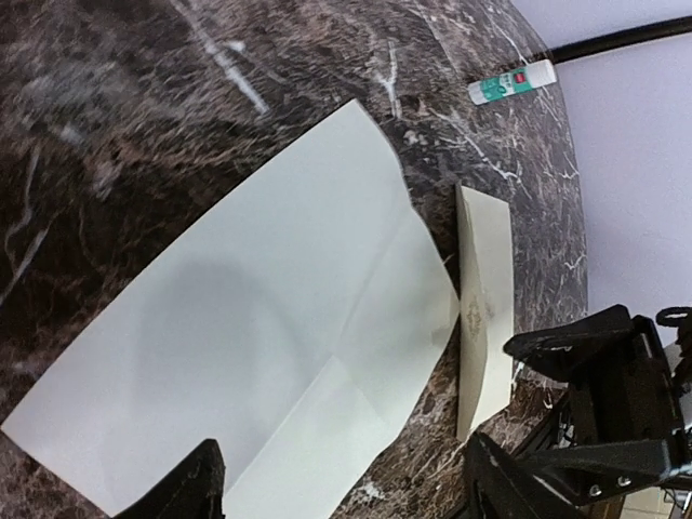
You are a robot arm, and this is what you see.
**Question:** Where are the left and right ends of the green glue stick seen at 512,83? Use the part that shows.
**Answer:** 470,96 and 555,70

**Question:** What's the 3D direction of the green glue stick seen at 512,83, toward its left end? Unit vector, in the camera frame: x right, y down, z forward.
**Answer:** [-0.68, 0.07, 0.73]

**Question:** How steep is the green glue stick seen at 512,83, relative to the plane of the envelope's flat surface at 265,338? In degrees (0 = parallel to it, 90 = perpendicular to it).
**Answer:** 88°

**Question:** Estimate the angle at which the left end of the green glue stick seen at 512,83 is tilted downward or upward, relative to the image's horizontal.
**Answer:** 17° down

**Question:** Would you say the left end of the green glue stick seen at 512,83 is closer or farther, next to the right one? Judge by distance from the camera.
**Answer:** farther

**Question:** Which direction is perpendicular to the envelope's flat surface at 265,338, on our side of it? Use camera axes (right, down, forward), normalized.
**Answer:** [0.67, -0.05, -0.74]

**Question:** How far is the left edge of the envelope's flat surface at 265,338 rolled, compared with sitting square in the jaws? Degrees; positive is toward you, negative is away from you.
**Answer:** 41

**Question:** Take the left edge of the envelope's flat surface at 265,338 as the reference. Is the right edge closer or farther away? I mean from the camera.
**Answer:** farther away

